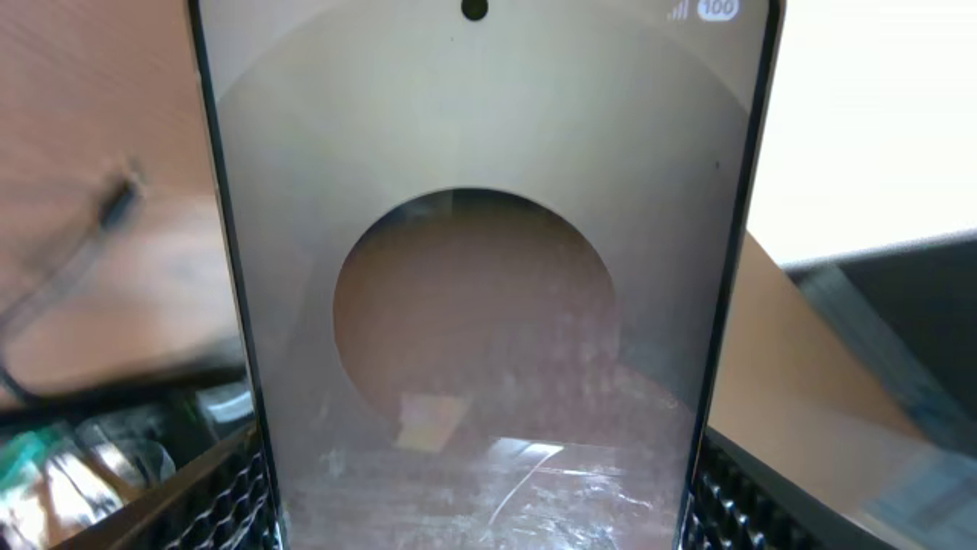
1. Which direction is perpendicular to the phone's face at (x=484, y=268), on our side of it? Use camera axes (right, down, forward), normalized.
(-0.03, 0.33, -0.94)
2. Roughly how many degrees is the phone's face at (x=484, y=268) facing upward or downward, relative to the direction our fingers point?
7° upward
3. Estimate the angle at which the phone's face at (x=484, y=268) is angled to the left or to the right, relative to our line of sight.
2° to the left
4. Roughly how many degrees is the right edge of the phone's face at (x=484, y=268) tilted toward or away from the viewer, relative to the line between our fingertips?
1° toward the viewer
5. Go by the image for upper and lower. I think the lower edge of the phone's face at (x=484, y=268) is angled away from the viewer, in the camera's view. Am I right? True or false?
True
